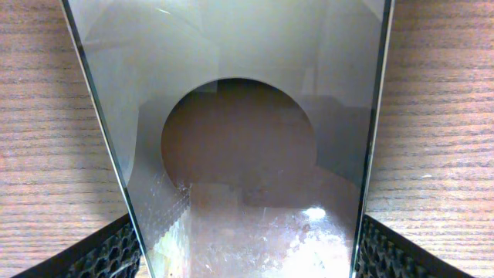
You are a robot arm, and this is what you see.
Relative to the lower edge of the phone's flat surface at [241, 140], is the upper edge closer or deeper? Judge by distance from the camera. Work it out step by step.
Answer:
Normal (right, down, forward): x=-0.01, y=0.36, z=-0.93
Result: Closer.
